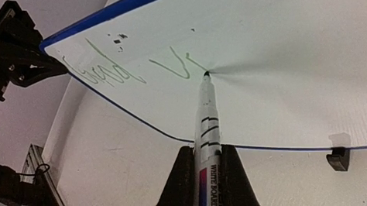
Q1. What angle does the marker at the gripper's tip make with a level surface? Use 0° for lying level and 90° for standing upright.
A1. 30°.

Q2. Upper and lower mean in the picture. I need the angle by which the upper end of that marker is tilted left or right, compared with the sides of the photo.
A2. 0°.

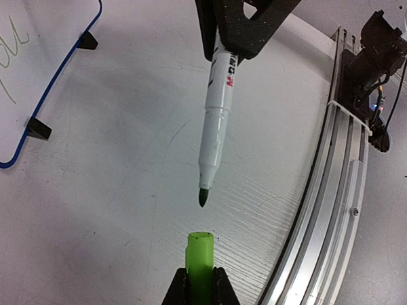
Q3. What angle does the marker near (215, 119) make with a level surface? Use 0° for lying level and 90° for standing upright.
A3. 22°.

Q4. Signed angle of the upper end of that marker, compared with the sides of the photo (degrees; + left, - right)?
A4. -9

